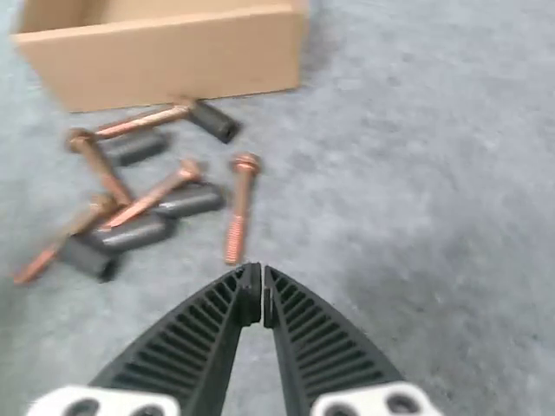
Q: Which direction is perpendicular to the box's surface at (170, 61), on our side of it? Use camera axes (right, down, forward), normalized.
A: x=-0.01, y=0.89, z=-0.46
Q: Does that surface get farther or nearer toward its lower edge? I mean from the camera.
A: Farther
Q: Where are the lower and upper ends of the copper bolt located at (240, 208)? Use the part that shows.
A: (232, 265) and (249, 153)
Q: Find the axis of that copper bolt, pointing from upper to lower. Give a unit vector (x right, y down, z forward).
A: x=-0.10, y=0.91, z=-0.40
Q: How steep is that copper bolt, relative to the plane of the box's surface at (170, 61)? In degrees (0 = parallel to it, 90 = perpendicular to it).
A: 84°
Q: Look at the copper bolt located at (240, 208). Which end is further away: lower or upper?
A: The upper end
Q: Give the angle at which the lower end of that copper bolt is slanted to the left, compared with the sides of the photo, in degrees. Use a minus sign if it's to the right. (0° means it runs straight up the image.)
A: 9
